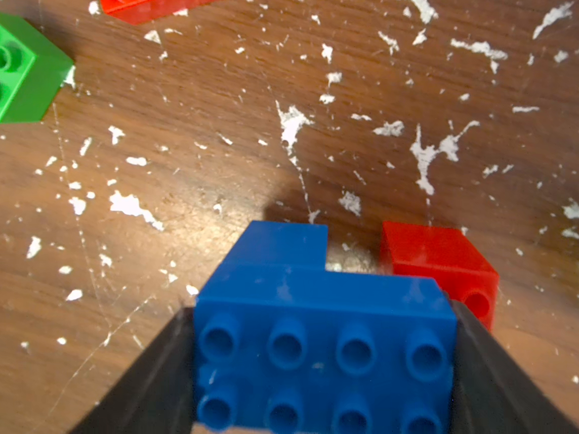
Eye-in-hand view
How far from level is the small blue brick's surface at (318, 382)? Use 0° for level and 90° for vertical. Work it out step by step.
Normal (right, down, forward): [-0.14, 0.20, -0.97]
Up: [-0.16, 0.29, -0.94]
Result: 6 degrees.
